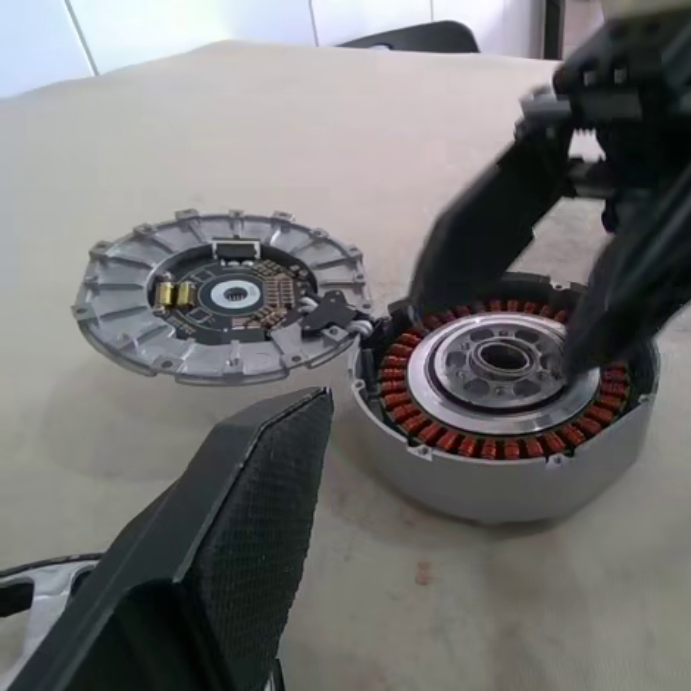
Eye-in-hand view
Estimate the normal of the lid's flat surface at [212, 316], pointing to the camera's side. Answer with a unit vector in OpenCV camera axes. x=0.05, y=-0.69, z=-0.73
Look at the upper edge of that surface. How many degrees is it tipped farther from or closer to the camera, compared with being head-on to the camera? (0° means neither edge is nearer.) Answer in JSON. {"direction": "farther", "degrees": 46}
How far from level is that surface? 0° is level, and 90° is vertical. 14°
